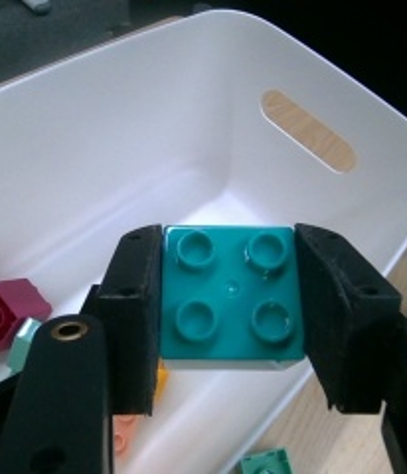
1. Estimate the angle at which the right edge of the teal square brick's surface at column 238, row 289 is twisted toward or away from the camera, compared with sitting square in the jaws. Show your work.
Normal (right, down, forward): (0.02, -0.33, -0.94)
Line between the fingertips: (1.00, 0.00, 0.04)
Result: 1 deg toward
